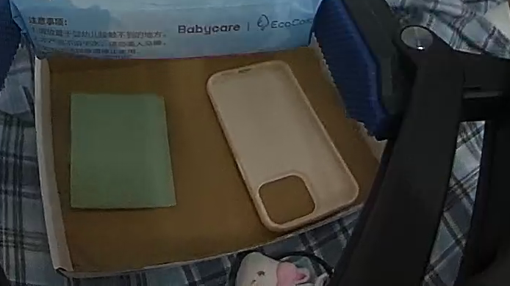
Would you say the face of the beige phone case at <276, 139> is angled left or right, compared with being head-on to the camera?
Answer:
right
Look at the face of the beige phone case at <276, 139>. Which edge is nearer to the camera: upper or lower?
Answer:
lower
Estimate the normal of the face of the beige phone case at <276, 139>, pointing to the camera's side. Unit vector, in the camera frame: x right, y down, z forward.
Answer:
x=0.24, y=-0.43, z=-0.87
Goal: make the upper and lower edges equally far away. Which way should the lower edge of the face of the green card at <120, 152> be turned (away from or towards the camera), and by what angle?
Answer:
turn it away from the camera by 19 deg
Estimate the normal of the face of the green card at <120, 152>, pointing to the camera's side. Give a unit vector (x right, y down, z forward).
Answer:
x=0.26, y=-0.36, z=-0.89
